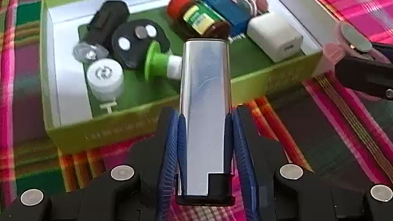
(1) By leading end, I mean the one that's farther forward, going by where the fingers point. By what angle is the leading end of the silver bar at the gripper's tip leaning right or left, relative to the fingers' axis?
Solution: 2 degrees right.
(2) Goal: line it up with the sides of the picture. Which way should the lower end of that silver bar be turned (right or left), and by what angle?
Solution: Turn it 1 degree right.
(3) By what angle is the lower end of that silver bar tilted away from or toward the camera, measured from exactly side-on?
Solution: 24 degrees toward the camera.
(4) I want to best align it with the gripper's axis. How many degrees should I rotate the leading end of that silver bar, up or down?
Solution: Turn it 36 degrees down.
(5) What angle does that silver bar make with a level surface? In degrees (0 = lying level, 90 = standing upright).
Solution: 8 degrees.
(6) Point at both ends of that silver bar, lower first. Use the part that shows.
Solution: <206, 204> and <208, 39>
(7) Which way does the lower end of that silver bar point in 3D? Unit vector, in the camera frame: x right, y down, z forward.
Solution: x=-0.03, y=0.91, z=-0.41
